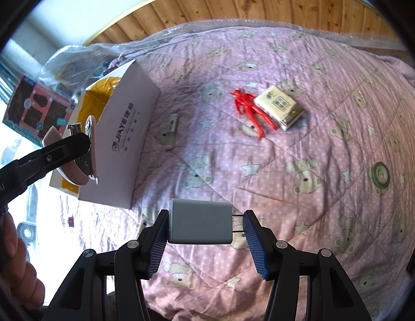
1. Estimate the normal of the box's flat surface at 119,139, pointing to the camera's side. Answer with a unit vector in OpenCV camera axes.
(0.95, 0.00, -0.32)
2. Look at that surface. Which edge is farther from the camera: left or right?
Right.
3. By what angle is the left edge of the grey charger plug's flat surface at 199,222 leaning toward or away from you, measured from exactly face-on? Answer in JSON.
{"direction": "toward", "degrees": 13}
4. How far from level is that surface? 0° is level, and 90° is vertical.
33 degrees.
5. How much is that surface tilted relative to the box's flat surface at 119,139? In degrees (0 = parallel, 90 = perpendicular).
58 degrees.
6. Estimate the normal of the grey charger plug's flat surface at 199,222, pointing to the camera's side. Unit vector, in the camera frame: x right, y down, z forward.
(0.26, -0.44, -0.86)
